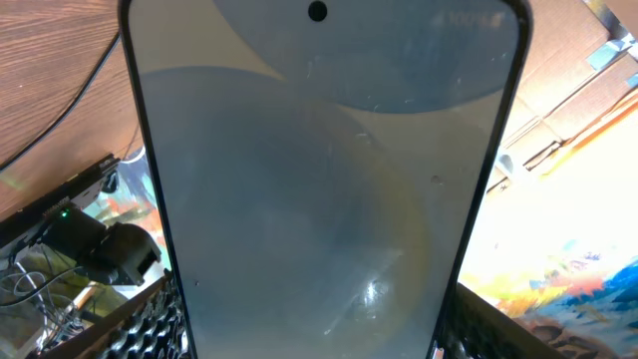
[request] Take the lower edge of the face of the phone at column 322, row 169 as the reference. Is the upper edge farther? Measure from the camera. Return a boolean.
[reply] false
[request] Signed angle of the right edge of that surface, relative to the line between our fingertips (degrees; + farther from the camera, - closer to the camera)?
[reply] -3
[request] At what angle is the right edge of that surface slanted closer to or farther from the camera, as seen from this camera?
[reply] 2° closer
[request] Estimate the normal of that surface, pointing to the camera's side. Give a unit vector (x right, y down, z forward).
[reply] [-0.05, 0.38, -0.92]
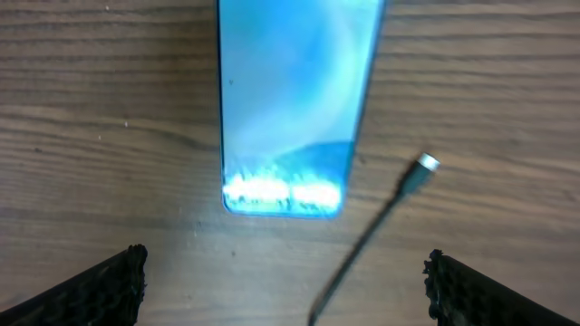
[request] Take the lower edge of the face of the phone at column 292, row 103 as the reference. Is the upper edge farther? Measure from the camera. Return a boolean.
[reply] false
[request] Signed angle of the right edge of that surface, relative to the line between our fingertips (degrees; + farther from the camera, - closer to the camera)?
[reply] 1
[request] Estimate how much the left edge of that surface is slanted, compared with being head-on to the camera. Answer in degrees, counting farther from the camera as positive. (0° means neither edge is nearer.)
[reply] -1
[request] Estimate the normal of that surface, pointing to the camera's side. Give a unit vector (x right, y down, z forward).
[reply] [0.01, 0.50, -0.87]
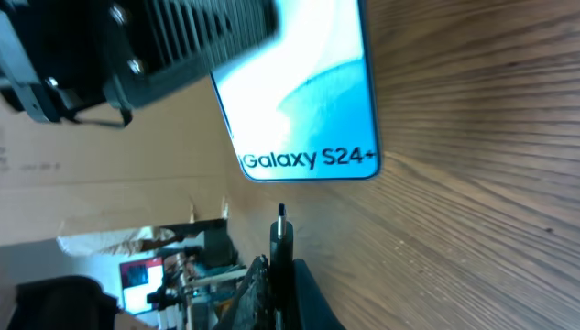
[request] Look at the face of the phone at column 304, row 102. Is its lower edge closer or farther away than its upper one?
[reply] farther away
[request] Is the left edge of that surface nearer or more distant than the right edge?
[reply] more distant
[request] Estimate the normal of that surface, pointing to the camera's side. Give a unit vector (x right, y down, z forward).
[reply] [-0.32, 0.50, -0.80]
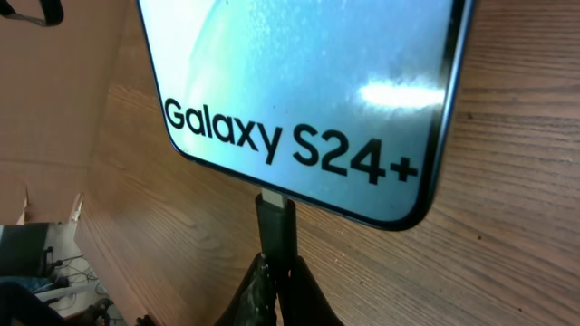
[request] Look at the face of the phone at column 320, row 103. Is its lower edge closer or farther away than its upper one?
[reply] farther away
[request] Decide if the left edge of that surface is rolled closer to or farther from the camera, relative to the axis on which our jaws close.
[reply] farther
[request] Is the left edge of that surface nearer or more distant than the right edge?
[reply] more distant
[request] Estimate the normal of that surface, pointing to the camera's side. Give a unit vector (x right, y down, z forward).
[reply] [-0.54, 0.34, -0.77]
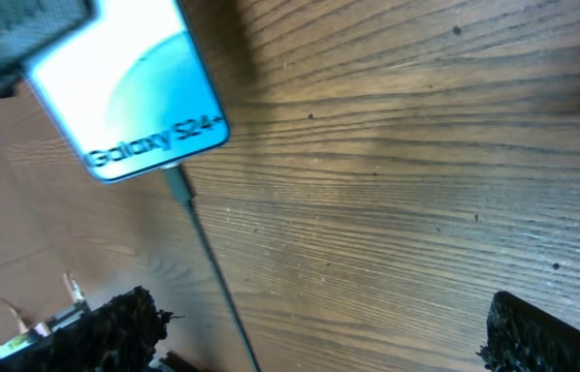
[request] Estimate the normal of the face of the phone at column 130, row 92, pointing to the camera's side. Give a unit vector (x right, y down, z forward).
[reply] [0.03, 0.38, -0.93]
